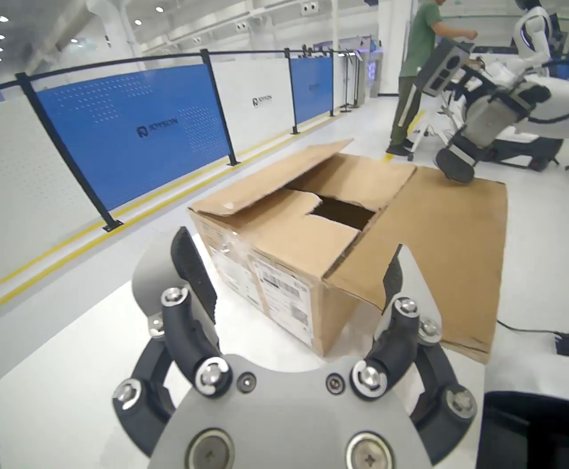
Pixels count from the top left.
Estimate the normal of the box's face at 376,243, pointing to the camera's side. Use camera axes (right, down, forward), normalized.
[-0.09, -0.75, -0.66]
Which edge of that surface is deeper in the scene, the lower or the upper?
Upper
